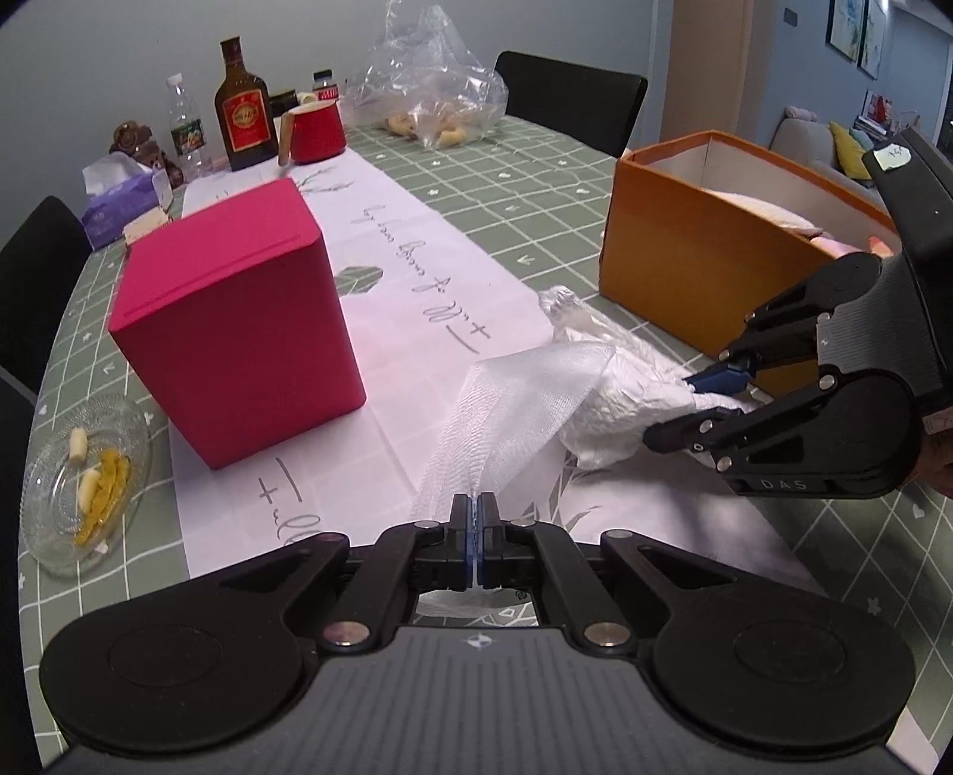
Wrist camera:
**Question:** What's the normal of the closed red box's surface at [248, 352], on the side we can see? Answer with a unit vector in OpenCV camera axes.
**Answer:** (0.49, 0.63, -0.60)

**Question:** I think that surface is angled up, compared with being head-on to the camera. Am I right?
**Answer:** No

